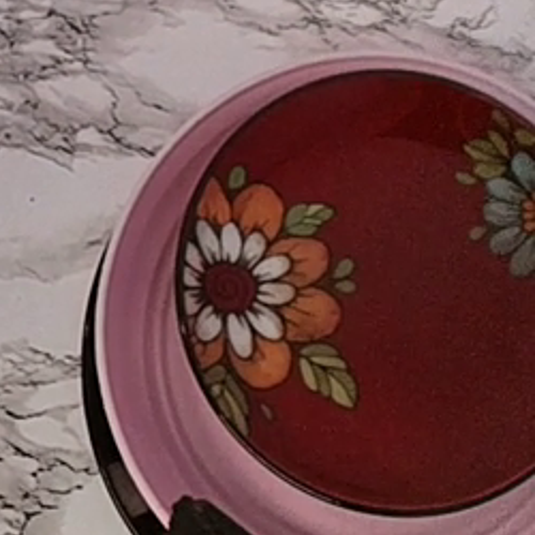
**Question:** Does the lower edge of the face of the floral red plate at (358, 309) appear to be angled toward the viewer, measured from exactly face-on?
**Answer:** Yes

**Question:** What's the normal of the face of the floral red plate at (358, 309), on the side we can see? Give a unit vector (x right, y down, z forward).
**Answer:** [0.02, -0.46, -0.89]

